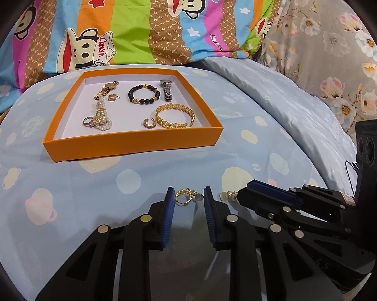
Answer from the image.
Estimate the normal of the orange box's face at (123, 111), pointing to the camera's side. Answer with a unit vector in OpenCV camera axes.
x=0.25, y=-0.64, z=-0.73
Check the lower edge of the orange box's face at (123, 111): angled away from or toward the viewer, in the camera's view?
Toward the viewer.
